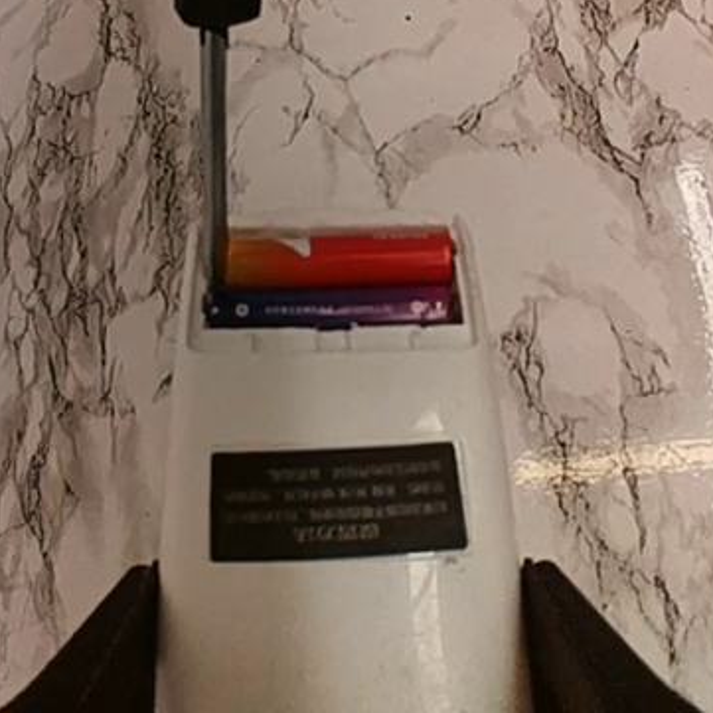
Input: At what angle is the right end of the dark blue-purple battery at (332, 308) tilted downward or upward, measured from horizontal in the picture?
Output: 1° up
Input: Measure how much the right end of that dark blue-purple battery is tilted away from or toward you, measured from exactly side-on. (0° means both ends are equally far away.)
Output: 2° away
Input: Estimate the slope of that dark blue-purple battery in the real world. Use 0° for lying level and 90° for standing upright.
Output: 17°
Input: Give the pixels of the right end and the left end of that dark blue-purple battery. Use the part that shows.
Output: (459, 306) and (206, 309)
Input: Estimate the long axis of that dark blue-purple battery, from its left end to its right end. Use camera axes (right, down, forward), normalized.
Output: [1.00, -0.02, 0.06]
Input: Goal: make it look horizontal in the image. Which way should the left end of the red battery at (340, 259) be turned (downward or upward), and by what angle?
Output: Turn it 2° up
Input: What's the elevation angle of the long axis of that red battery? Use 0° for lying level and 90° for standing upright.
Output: 17°
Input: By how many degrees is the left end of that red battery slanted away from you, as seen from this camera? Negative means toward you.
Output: -3
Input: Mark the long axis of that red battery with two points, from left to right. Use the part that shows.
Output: (227, 262) and (453, 256)
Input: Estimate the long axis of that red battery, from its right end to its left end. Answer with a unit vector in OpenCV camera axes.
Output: [-1.00, 0.04, -0.07]
